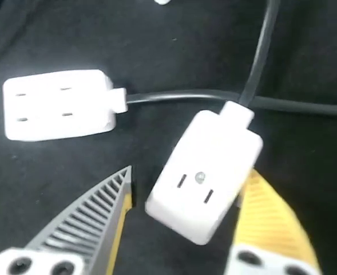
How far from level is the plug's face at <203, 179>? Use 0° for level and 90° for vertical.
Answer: 2°
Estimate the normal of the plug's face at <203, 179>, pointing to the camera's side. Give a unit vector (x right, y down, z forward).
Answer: (-0.13, -0.05, -0.99)
